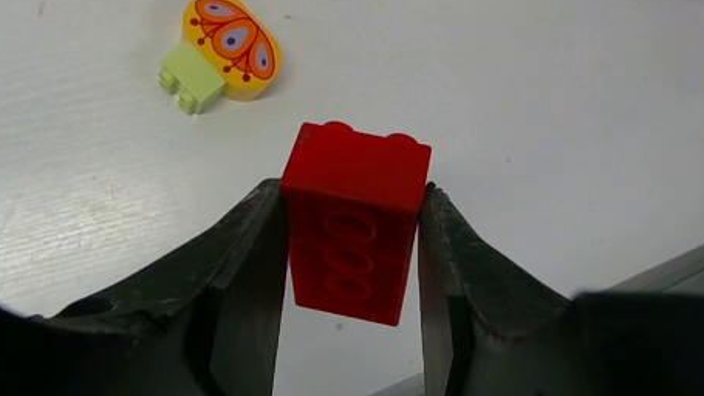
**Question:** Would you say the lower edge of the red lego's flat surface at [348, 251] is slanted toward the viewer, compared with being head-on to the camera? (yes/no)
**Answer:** No.

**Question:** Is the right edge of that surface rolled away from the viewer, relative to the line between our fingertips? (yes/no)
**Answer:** No.

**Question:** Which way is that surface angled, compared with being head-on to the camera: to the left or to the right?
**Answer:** Left.

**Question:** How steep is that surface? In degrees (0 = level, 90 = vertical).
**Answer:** 65 degrees.

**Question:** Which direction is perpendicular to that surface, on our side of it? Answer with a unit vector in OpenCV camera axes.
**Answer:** (-0.20, 0.81, -0.56)

